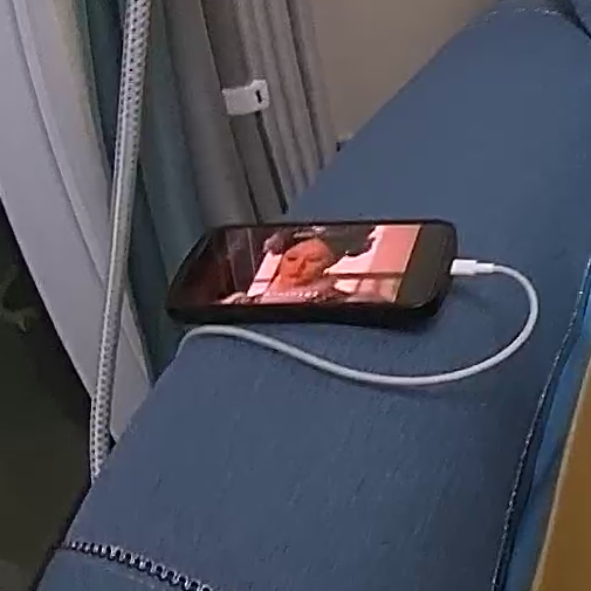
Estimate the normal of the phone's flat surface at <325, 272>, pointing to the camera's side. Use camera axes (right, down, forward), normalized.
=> x=-0.23, y=-0.78, z=-0.58
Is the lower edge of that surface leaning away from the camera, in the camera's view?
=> no
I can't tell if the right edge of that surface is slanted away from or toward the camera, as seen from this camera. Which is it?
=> toward
